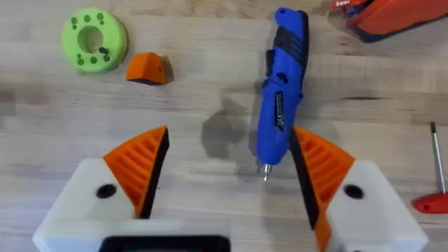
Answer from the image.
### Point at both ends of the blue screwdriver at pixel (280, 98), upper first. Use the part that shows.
(298, 9) and (265, 180)

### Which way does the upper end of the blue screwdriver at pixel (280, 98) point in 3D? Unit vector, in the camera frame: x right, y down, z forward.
[0.18, -0.98, -0.06]

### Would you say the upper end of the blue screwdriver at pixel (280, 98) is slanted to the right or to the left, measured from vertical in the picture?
Right.

